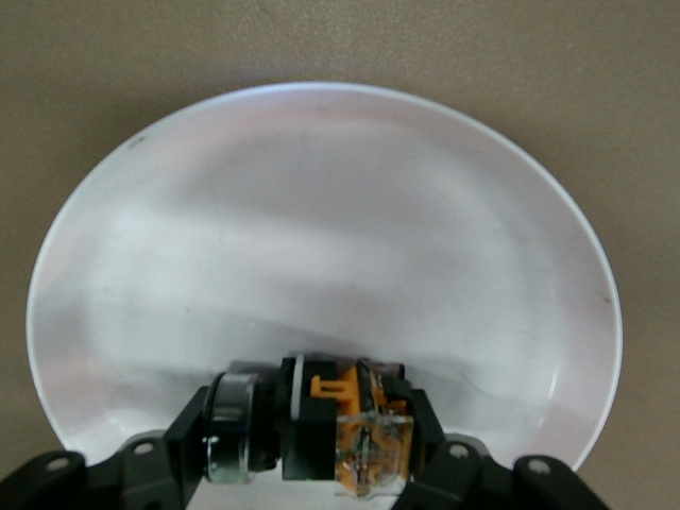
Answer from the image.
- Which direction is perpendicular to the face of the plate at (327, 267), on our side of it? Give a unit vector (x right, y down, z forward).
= [-0.04, 0.38, -0.93]
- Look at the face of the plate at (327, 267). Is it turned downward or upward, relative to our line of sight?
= Down
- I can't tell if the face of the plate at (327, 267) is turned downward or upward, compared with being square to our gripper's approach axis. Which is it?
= Down
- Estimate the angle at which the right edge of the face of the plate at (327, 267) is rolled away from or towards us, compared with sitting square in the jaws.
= 3 degrees towards
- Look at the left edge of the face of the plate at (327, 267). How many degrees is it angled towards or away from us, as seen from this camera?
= 4 degrees away
